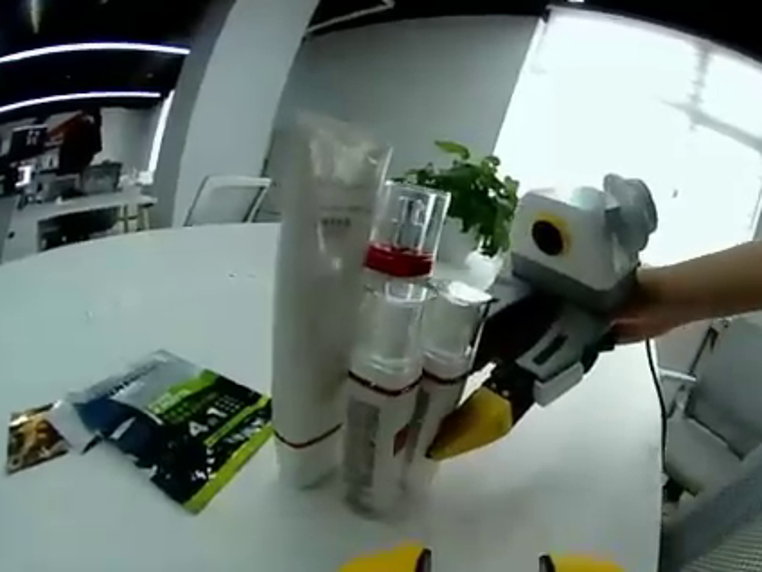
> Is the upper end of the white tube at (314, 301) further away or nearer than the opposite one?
Nearer
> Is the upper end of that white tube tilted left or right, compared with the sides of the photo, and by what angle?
6° right
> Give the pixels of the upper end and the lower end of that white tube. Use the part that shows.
(347, 119) and (311, 486)
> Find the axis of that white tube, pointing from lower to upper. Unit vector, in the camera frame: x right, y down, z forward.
(0.14, -0.97, -0.20)
